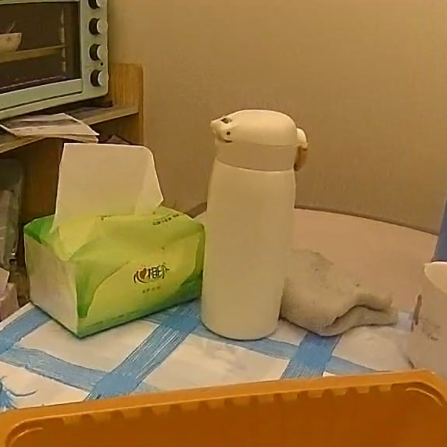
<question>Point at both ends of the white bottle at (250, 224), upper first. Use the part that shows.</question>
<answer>(258, 109) and (239, 339)</answer>
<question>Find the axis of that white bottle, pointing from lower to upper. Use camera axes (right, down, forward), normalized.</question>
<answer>(0.07, -0.94, -0.33)</answer>
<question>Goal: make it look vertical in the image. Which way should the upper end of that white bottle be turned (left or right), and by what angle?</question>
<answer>Turn it left by 5 deg</answer>
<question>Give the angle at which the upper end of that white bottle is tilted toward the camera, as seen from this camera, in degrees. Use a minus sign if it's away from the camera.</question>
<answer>20</answer>
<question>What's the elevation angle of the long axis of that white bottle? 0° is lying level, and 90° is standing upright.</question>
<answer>89 deg</answer>
